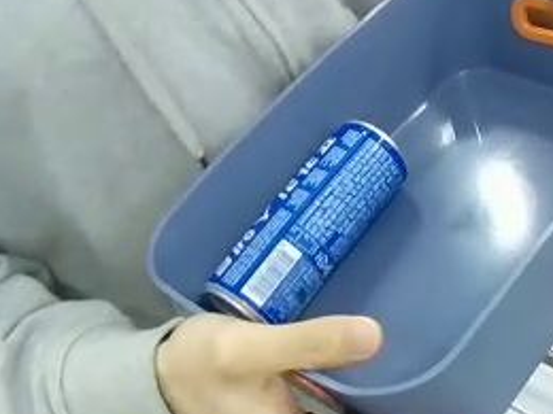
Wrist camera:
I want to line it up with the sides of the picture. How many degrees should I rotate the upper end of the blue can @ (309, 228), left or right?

turn it left by 38°

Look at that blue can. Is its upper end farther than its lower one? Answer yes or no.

yes

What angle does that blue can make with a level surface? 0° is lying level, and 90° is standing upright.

1°

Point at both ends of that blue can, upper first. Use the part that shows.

(386, 135) and (236, 325)

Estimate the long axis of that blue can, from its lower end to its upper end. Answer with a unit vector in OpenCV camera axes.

x=0.59, y=-0.73, z=0.35

